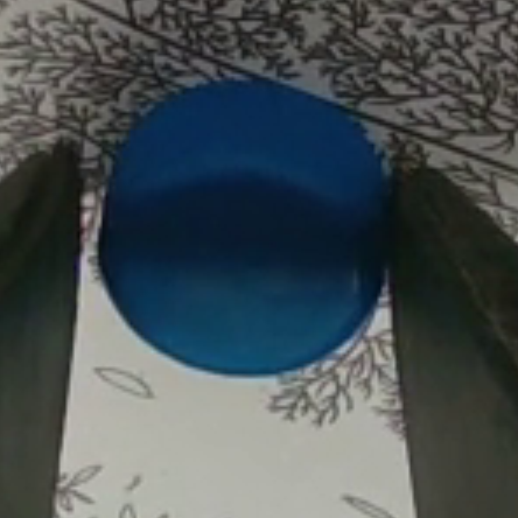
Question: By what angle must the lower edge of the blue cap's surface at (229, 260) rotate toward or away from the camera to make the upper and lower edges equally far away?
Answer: turn it toward the camera by 32 degrees

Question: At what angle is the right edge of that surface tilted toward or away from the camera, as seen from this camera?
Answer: 0 degrees

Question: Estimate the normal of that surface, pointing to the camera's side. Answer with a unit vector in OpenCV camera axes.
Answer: [0.02, 0.53, -0.85]

